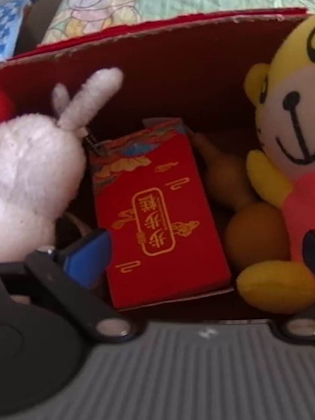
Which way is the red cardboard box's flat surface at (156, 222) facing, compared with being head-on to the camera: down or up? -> Up
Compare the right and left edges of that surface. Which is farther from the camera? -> Left
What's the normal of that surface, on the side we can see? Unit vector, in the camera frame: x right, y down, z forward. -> [-0.24, -0.32, -0.92]
